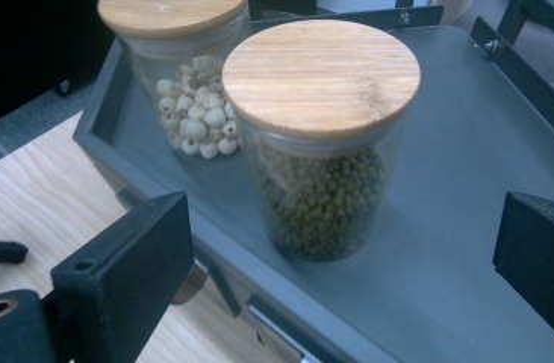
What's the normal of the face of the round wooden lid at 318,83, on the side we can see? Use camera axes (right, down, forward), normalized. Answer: (-0.13, -0.60, -0.79)
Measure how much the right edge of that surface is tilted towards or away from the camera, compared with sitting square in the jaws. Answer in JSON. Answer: {"direction": "towards", "degrees": 3}
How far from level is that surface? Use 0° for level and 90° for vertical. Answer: 3°
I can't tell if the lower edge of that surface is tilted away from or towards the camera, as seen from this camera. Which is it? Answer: towards
